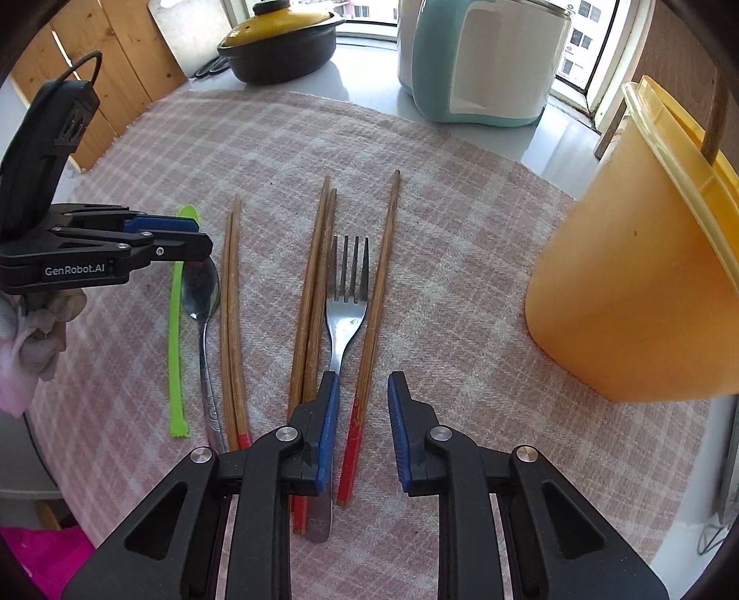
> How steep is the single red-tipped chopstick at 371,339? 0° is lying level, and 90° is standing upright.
1°.
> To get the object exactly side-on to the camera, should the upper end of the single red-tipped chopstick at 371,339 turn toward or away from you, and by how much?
Turn it 20° toward me.
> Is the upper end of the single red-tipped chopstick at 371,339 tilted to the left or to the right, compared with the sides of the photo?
Right.
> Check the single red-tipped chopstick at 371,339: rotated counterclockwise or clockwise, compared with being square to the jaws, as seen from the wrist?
CW.
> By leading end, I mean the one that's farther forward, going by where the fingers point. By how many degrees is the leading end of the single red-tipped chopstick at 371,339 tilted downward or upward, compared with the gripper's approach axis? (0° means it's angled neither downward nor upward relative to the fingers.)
55° up.
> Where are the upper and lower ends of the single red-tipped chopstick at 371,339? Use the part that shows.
397,170 and 341,506
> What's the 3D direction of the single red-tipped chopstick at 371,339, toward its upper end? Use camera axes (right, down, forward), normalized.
[0.16, -0.92, 0.36]
